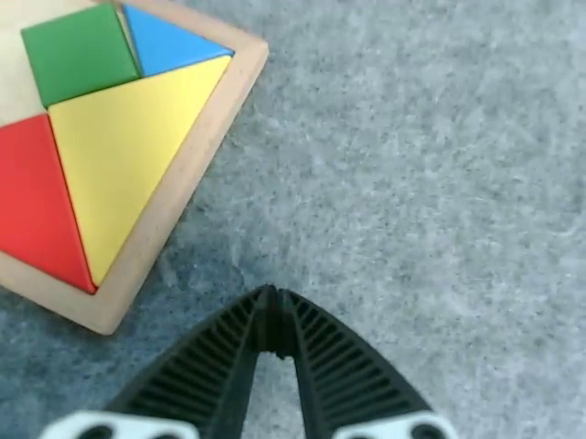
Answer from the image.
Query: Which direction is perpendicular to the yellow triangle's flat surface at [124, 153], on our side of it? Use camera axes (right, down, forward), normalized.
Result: [0.03, -0.24, -0.97]
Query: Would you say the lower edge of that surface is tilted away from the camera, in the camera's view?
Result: no
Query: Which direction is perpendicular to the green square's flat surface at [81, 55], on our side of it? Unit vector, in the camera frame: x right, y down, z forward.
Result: [0.01, -0.25, -0.97]
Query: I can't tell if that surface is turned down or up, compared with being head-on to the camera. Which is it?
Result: up
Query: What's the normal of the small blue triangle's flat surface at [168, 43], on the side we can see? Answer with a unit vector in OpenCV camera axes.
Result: [0.03, -0.27, -0.96]
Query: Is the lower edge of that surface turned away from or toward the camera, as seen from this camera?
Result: toward
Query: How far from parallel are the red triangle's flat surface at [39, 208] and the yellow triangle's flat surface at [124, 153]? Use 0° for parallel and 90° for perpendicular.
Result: 1°
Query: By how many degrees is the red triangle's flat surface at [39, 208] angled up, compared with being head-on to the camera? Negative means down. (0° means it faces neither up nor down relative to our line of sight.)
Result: 17
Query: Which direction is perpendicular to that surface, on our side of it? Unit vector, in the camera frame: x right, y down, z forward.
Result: [0.02, -0.24, -0.97]
